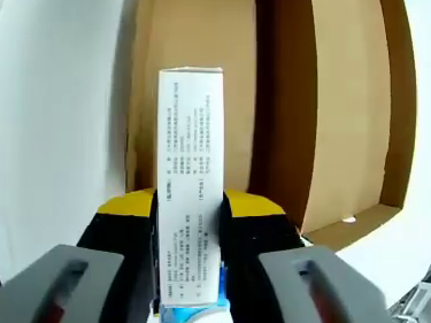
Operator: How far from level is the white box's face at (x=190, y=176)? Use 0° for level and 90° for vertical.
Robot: 6°
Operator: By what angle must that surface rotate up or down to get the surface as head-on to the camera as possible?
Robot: turn it 11° up
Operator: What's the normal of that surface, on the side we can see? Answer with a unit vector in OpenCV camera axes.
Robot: [0.18, 0.13, -0.98]
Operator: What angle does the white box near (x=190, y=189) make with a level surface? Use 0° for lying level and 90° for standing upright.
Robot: 4°
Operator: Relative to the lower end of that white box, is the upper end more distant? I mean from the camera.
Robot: no
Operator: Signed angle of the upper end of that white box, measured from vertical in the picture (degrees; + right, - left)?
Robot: 1
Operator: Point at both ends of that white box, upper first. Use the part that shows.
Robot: (x=190, y=68) and (x=188, y=307)
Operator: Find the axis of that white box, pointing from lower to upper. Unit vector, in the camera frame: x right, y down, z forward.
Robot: [0.00, -0.99, -0.13]
